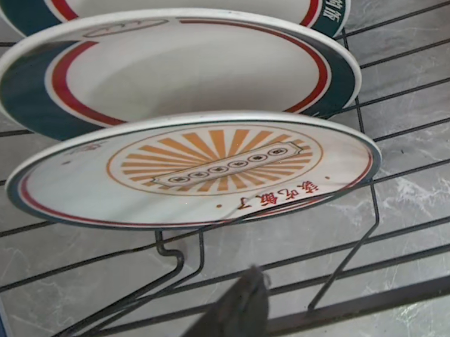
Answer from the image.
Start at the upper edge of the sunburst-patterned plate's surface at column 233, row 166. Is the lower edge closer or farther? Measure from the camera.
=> Farther.
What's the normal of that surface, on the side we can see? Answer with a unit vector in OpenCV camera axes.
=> x=-0.07, y=0.90, z=-0.43
